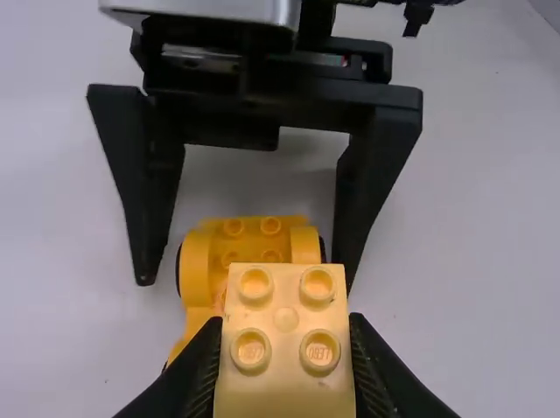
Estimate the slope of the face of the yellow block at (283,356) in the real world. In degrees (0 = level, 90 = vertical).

1 deg

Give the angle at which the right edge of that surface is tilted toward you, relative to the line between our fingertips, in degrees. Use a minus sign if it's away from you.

0

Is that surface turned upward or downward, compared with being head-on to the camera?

up

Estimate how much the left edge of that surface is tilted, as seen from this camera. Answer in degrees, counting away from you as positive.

1

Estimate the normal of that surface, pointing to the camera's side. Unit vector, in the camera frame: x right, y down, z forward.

[-0.02, -0.57, -0.82]

